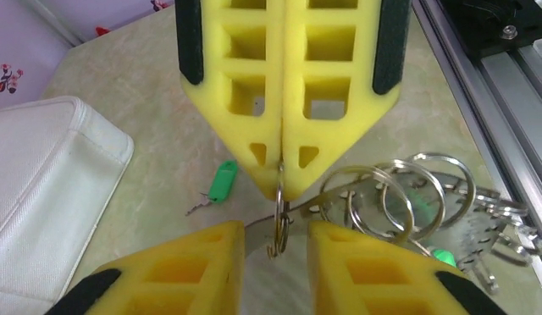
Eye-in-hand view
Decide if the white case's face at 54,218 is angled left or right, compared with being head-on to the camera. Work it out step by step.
Normal (right, down, forward): x=0.89, y=-0.02, z=-0.46
Result: right
